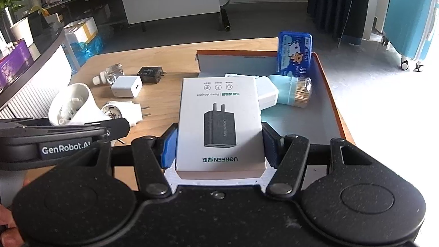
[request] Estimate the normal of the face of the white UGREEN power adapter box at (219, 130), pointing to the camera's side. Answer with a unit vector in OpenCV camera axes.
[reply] (-0.04, -0.48, -0.88)
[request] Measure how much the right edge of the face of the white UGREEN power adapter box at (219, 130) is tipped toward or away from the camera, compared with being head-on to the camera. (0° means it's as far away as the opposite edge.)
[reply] 2° toward.
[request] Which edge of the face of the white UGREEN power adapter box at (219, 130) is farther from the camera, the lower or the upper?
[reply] Upper.
